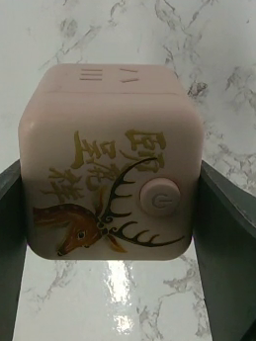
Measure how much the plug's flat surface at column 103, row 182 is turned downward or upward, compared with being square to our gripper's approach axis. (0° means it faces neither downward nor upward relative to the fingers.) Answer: 35° upward
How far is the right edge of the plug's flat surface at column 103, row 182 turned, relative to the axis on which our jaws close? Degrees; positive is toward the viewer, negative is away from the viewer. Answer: 1
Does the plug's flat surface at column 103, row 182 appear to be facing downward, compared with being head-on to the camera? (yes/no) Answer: yes
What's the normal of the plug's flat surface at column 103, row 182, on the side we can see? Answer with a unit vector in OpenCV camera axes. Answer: x=0.02, y=0.39, z=-0.92
